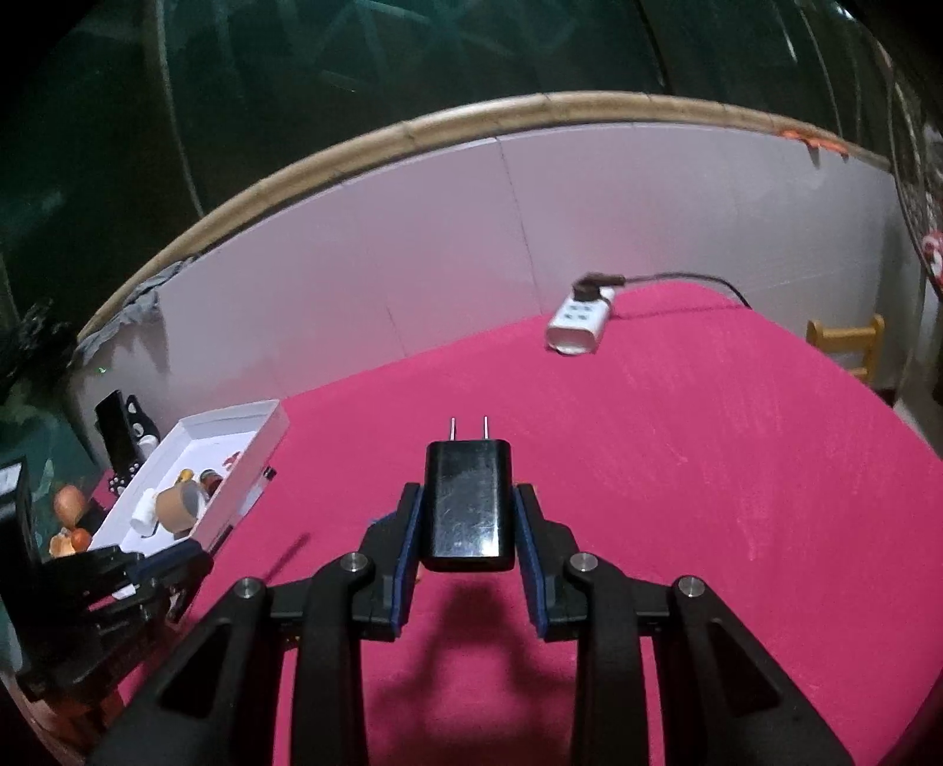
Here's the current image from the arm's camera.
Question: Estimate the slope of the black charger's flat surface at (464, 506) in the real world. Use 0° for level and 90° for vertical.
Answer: 19 degrees.

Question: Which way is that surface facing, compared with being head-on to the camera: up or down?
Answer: Up.

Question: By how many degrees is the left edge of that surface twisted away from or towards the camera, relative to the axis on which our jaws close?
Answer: Away from the camera by 5 degrees.

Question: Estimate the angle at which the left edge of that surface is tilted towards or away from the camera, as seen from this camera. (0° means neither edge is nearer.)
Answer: Away from the camera by 6 degrees.

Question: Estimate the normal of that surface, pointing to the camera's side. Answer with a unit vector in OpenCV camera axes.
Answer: [-0.08, -0.66, -0.74]

